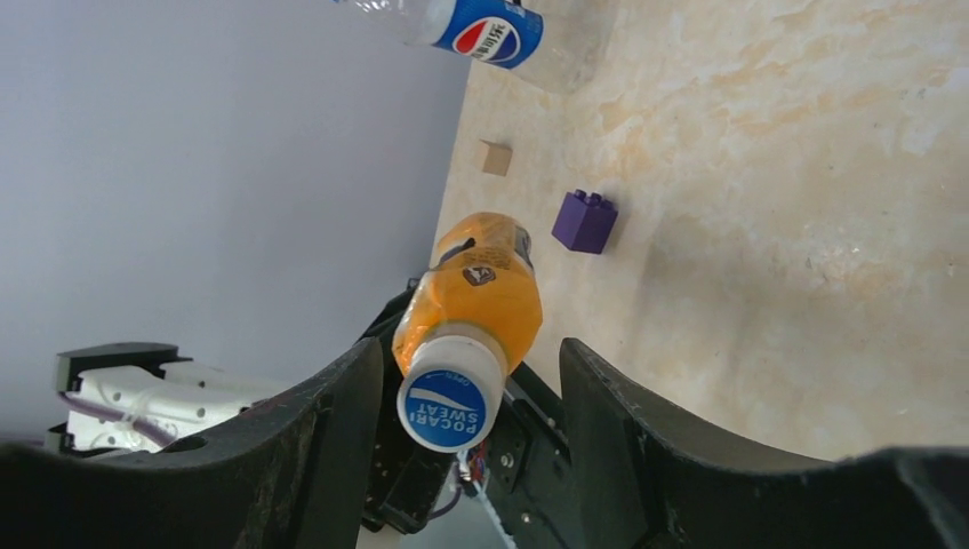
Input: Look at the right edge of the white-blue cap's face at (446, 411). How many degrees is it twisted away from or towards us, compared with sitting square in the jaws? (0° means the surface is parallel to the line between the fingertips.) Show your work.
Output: Normal (right, down, forward): [-0.10, 0.17, -0.98]
Line between the fingertips: [1.00, 0.01, 0.01]
Result: Towards us by 6°.
